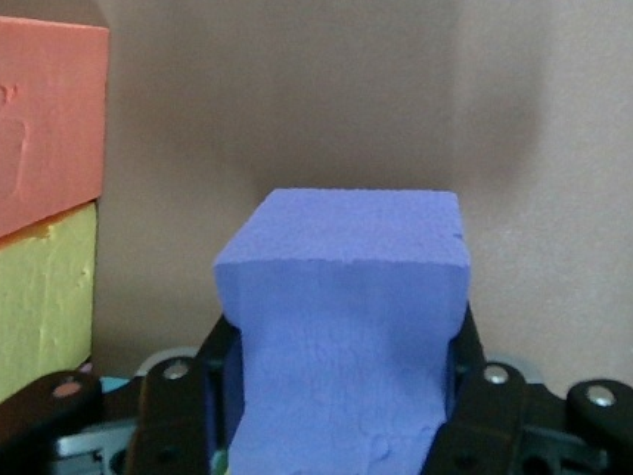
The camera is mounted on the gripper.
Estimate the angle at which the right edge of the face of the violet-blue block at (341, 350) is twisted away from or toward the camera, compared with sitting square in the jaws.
toward the camera by 2 degrees
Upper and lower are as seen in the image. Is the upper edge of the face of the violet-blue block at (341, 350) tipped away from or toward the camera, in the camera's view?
toward the camera
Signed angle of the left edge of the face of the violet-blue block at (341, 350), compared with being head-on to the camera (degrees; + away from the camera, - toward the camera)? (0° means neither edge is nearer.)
7
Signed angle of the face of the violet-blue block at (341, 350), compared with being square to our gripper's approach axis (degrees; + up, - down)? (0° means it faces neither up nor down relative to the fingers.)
-6
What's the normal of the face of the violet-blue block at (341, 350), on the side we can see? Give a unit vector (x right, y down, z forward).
(-0.15, 0.37, -0.92)
